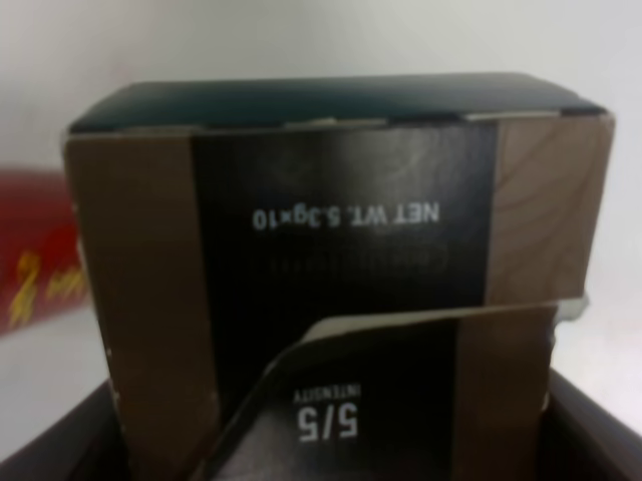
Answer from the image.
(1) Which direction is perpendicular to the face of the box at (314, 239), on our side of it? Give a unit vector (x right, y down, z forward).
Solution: x=0.09, y=0.36, z=-0.93
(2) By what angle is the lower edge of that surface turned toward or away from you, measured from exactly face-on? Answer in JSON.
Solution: {"direction": "away", "degrees": 21}
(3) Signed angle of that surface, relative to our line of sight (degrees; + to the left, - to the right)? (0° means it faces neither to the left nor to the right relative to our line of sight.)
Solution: -5
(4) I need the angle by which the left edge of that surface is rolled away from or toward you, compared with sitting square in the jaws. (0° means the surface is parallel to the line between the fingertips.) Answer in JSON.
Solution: {"direction": "toward", "degrees": 4}
